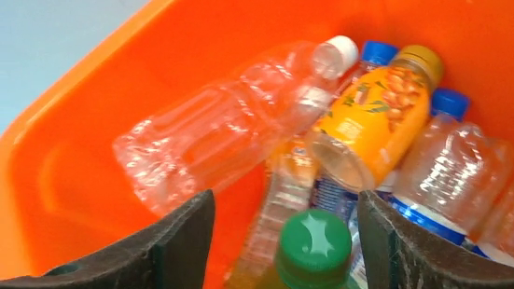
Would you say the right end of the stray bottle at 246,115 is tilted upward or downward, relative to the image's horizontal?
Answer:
upward
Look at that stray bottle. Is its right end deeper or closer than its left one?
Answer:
deeper
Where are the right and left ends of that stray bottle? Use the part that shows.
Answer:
355,44 and 133,189
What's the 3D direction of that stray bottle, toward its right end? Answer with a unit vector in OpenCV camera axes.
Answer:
x=0.73, y=-0.53, z=0.42
